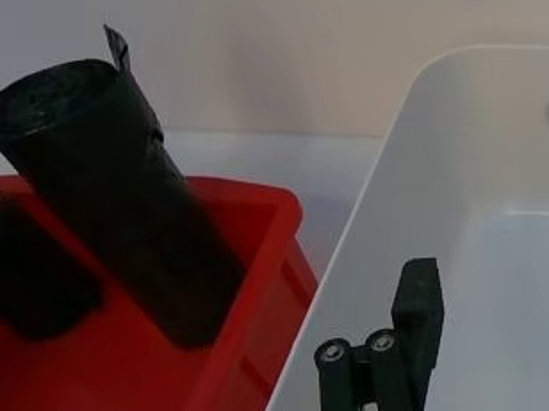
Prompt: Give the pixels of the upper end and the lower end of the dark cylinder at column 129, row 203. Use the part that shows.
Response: column 31, row 66 and column 223, row 332

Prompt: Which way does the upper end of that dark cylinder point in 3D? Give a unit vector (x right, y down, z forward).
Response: [-0.32, -0.62, -0.71]

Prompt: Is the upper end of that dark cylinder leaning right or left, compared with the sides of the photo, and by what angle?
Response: Left by 36 degrees

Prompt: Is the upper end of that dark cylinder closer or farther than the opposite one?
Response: Closer

